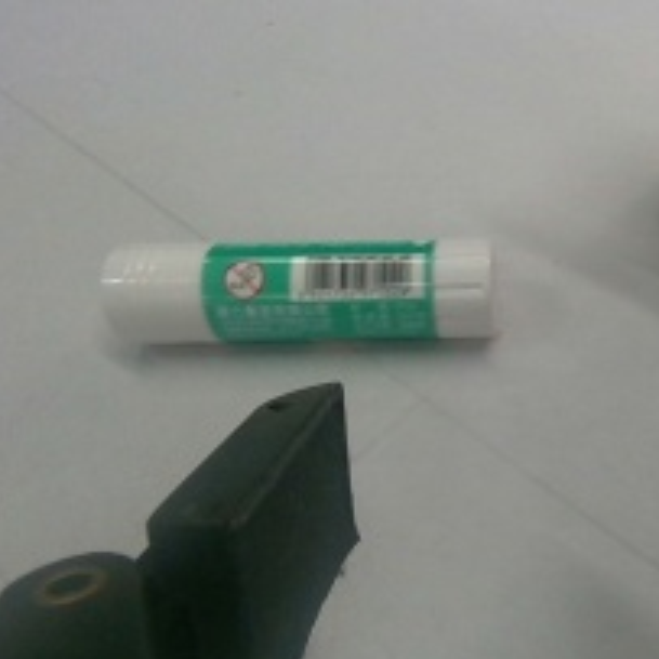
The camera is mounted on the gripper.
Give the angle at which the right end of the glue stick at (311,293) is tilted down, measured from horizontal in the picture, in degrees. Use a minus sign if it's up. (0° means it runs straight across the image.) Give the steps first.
Ends: right (492,293); left (102,294)
Result: 0
